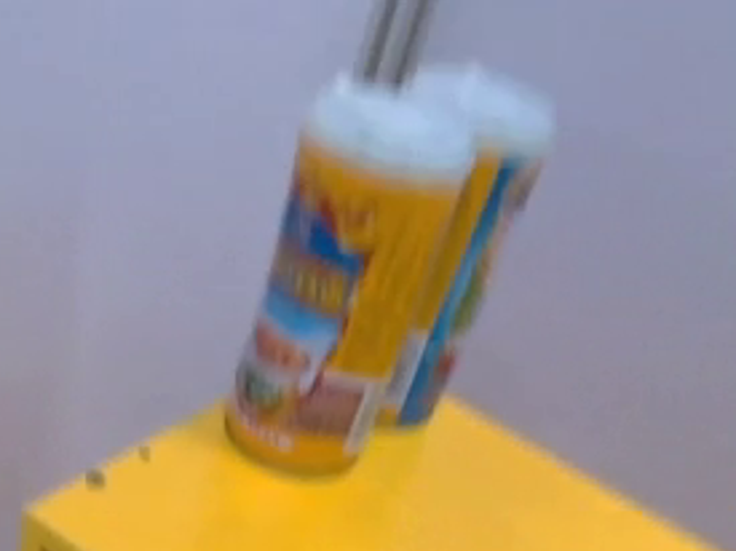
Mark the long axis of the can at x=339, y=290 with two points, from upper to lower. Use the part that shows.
x=400, y=91 and x=285, y=468
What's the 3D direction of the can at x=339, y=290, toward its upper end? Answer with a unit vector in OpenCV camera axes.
x=0.27, y=-0.88, z=-0.39
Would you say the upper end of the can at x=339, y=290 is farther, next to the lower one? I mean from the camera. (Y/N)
N
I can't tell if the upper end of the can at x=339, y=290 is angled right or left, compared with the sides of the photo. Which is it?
right
